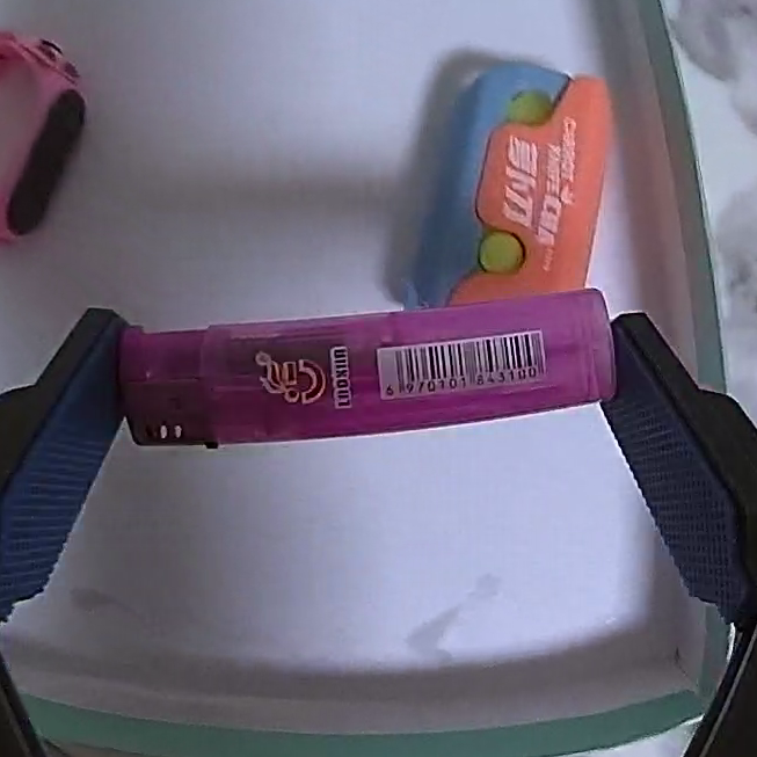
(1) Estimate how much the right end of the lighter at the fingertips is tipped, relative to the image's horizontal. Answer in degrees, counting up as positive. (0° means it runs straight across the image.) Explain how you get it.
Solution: Ends: right column 612, row 338; left column 115, row 396
Result: 7
